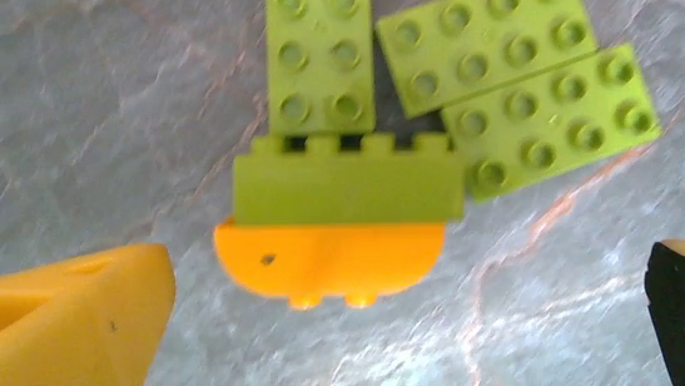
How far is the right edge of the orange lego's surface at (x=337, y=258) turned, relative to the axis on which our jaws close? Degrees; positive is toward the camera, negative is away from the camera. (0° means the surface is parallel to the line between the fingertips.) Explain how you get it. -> Normal (right, down, forward): (-0.05, 0.18, -0.98)
Line between the fingertips: (0.99, 0.00, -0.13)
Result: -5
